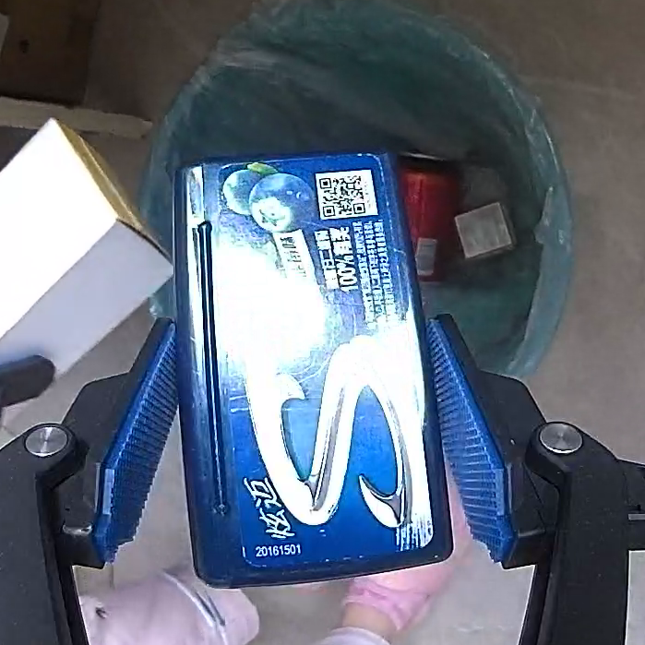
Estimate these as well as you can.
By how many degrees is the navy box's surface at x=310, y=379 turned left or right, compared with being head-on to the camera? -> 1 degree right
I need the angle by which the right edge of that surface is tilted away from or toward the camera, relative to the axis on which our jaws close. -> 0 degrees
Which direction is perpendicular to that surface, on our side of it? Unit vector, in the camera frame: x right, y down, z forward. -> (0.05, -0.20, -0.98)
